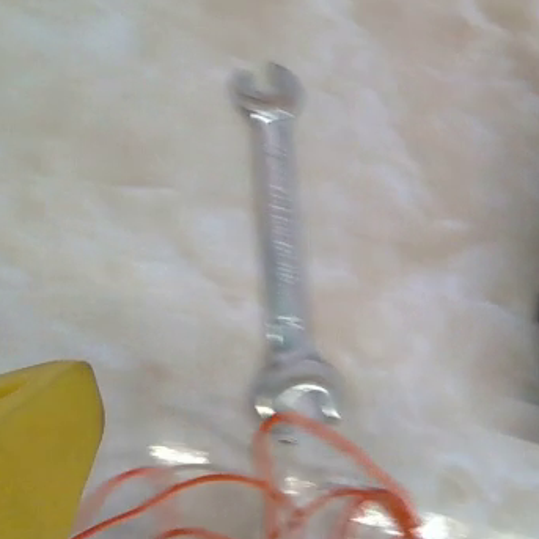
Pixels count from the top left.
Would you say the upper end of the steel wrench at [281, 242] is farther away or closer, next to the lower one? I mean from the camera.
Farther away
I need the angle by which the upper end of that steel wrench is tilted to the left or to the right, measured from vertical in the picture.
To the left by 6 degrees
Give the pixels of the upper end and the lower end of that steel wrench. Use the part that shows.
[264, 65] and [300, 427]
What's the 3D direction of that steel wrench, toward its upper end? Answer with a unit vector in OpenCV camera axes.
(-0.10, -0.98, 0.19)
